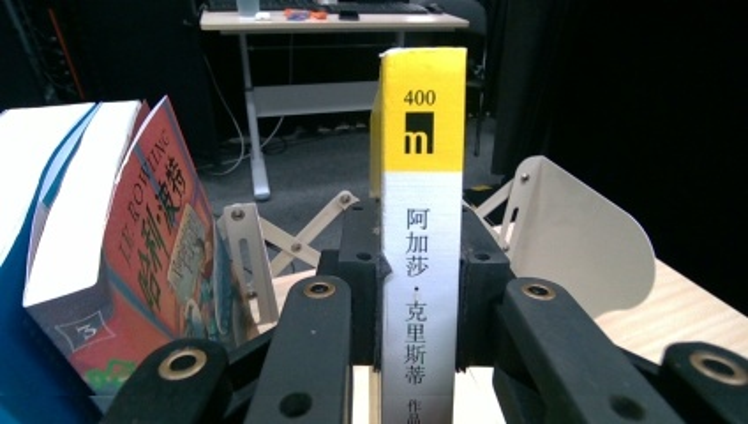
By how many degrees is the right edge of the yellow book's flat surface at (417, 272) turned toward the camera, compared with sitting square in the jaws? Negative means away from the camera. -1
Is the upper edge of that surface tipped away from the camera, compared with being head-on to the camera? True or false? False
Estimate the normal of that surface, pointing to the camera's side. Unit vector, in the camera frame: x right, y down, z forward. x=0.01, y=0.14, z=-0.99
